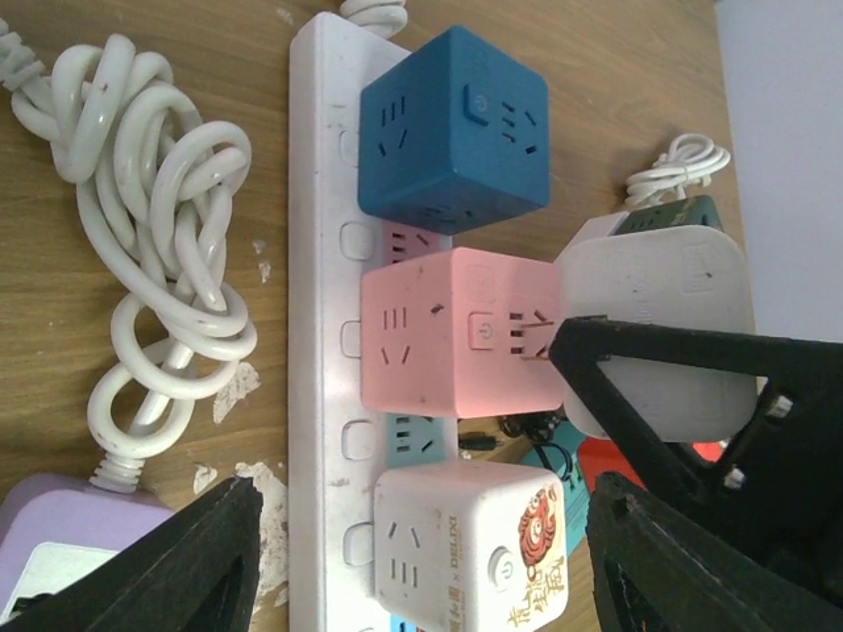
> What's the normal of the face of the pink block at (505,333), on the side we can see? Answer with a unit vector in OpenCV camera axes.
(0.61, -0.11, -0.79)
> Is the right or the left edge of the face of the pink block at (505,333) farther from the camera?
right
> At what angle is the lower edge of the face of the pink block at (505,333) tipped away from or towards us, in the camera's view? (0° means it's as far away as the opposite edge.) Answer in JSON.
{"direction": "towards", "degrees": 7}
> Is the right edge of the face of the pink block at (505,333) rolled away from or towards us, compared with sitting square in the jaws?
away
